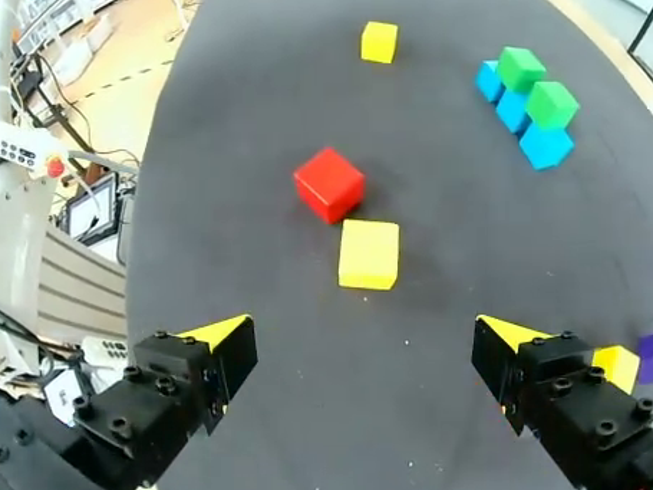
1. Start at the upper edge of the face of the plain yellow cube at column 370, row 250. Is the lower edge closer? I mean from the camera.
Yes
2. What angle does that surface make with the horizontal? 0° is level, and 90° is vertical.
1°
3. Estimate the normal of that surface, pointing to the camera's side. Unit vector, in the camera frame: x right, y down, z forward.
(-0.07, -0.35, -0.94)
